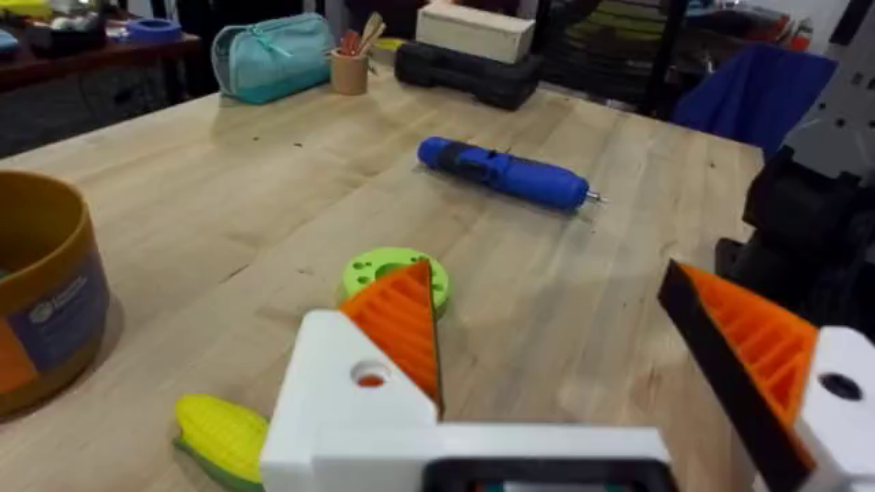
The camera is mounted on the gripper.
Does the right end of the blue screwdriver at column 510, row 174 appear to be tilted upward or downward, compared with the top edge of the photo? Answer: Down
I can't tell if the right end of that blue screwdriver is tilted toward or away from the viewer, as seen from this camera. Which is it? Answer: Toward
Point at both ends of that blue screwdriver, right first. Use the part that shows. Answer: column 603, row 204 and column 419, row 146
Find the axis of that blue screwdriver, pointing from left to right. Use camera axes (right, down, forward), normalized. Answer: [0.91, 0.34, -0.26]
